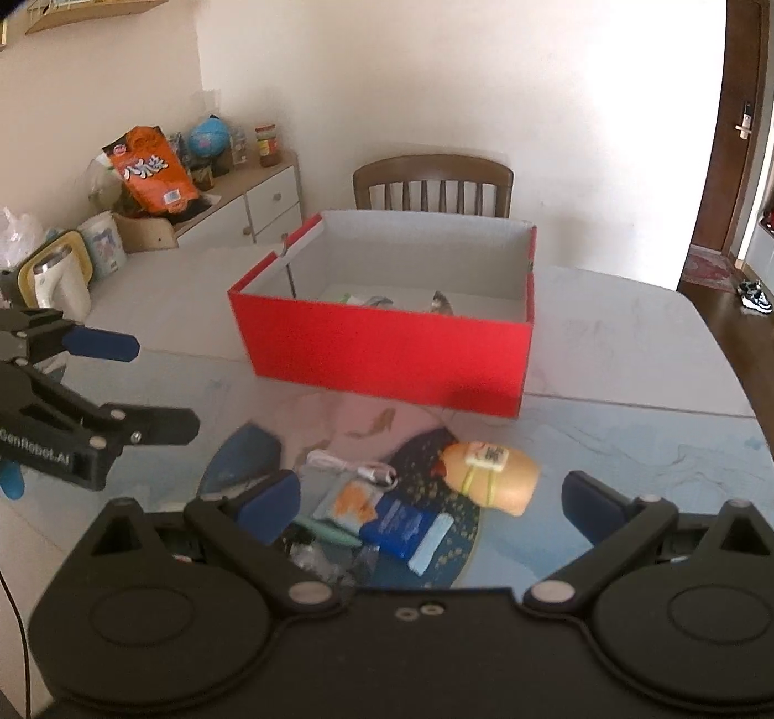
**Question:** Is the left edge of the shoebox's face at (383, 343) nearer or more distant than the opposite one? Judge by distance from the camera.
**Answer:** More distant

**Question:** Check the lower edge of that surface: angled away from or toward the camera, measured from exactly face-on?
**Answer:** Away from the camera

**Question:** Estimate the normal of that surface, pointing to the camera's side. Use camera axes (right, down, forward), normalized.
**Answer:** (-0.29, 0.68, -0.67)

